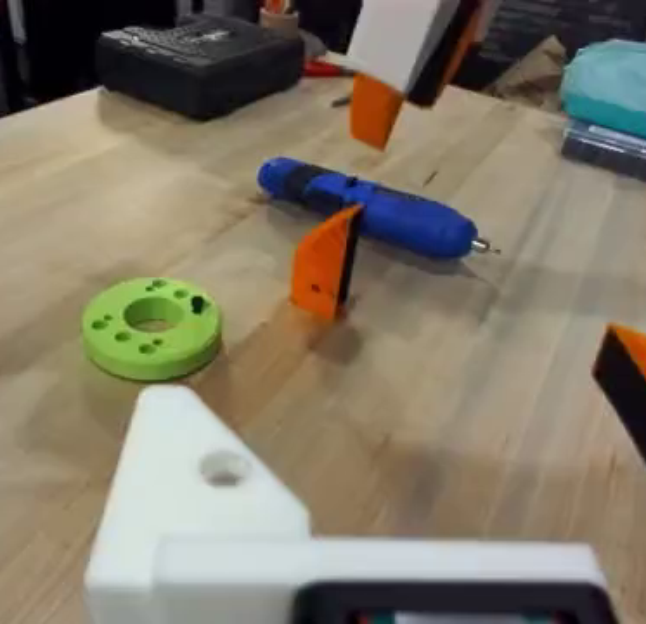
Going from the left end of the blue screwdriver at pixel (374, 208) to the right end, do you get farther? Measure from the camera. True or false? False
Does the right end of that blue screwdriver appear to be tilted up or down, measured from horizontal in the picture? Down
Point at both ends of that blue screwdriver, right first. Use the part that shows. (490, 251) and (260, 167)
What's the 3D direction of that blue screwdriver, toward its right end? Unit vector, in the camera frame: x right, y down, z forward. [0.85, 0.38, -0.35]
